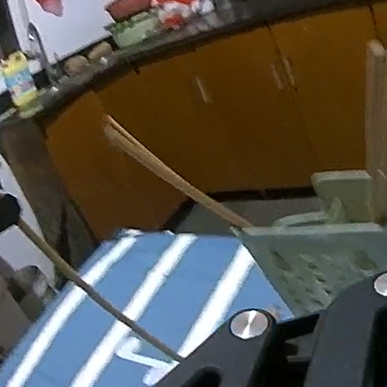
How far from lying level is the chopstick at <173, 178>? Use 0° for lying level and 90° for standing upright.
62°
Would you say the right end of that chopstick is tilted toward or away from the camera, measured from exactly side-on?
Away from the camera
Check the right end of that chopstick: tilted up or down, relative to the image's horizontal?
Down
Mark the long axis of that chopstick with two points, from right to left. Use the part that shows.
<249, 230> and <102, 122>
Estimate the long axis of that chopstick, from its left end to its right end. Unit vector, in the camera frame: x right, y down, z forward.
x=0.78, y=0.50, z=0.37
